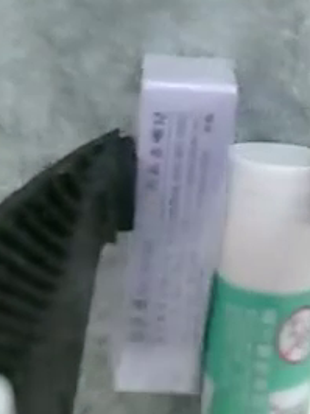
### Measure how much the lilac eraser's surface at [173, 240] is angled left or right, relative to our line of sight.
3 deg left

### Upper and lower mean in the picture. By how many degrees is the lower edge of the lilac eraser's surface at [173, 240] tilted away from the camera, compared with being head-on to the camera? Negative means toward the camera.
31

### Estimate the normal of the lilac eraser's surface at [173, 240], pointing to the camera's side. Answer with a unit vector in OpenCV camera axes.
x=-0.07, y=0.48, z=-0.87

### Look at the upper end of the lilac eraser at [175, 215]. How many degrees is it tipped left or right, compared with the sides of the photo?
6 deg right

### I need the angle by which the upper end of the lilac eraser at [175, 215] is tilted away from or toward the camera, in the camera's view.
31 deg toward

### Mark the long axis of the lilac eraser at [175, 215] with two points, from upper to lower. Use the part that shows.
[191, 55] and [158, 395]

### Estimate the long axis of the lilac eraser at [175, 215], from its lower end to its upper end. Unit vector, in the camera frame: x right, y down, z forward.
x=0.08, y=-0.87, z=-0.48

